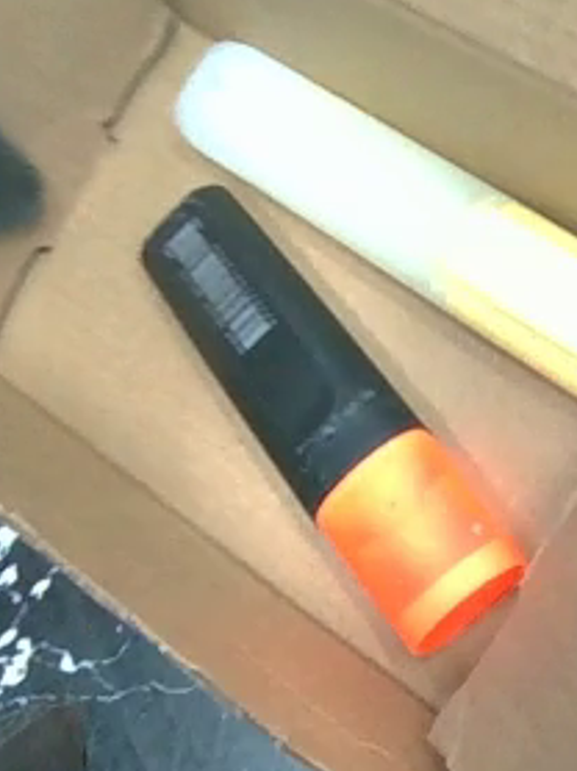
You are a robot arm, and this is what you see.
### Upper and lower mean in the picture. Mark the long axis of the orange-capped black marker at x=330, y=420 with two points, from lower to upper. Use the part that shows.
x=476, y=621 and x=173, y=206

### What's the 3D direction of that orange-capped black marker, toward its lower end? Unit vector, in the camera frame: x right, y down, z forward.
[0.48, 0.66, -0.57]

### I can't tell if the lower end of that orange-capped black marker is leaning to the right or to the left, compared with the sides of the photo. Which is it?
Right.

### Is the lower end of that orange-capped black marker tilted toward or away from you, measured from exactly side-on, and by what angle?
Toward by 34 deg.

